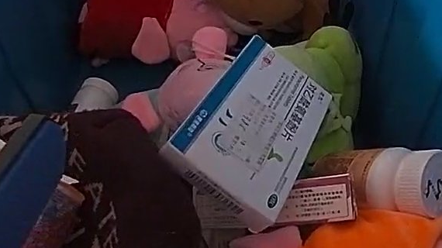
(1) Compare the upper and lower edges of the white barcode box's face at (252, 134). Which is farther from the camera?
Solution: Upper.
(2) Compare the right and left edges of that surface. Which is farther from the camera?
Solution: Right.
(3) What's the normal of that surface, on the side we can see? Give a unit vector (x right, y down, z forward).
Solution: (0.47, -0.48, -0.74)
